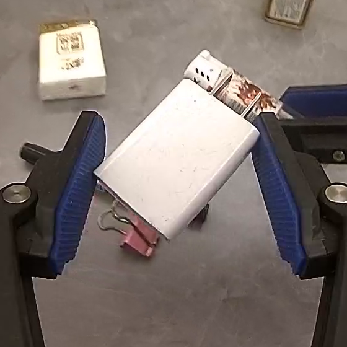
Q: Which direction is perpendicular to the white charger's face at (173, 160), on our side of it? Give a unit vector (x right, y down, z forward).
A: x=0.01, y=-0.23, z=-0.97
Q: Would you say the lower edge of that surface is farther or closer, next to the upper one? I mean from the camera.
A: closer
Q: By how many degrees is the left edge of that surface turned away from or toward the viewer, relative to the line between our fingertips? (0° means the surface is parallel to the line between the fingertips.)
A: 0 degrees
